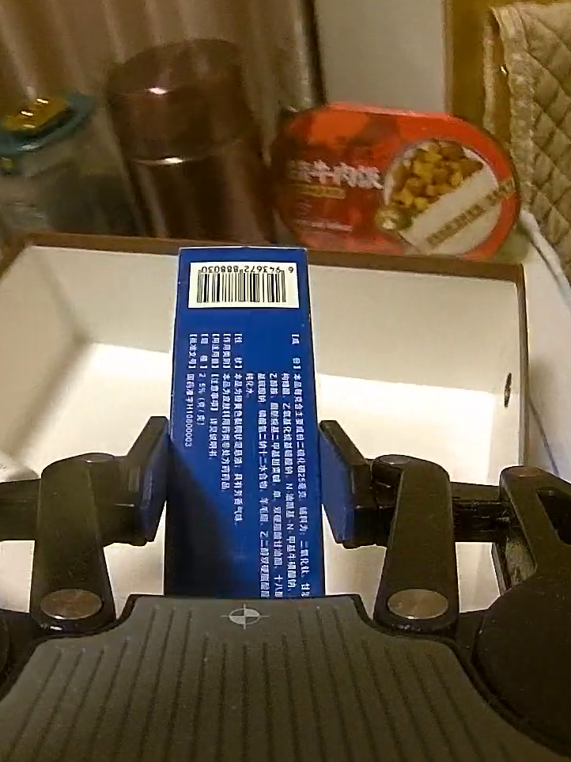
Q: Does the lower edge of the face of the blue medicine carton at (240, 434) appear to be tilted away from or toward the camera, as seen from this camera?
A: Toward.
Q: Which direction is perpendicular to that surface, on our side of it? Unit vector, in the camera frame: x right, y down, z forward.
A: [0.01, -0.42, -0.91]
